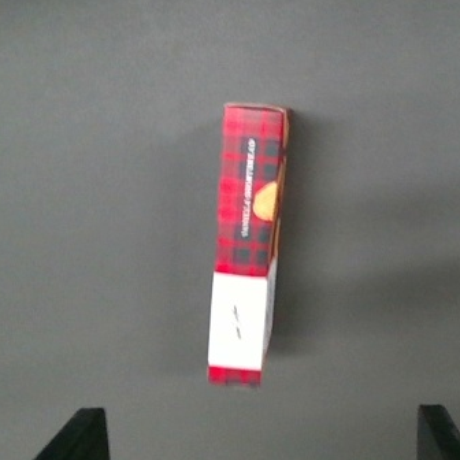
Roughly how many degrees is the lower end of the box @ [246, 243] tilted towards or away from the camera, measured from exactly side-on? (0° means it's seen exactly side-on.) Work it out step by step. Ends: lower [237, 384]; upper [256, 104]
Axis, upper to lower (right, down, forward): (-0.06, 0.97, 0.23)
Result: away by 16 deg
